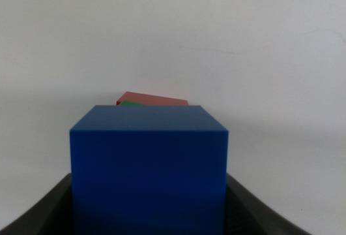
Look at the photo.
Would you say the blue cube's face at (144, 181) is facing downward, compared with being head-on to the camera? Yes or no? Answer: yes
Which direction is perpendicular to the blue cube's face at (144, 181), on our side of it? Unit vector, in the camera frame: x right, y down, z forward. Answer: [0.13, 0.18, -0.97]
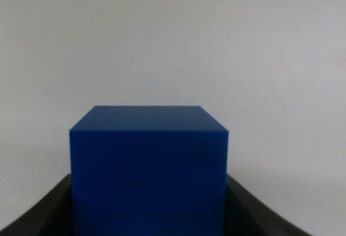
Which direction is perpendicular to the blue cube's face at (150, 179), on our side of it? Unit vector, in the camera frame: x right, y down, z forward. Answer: [0.15, 0.07, -0.99]
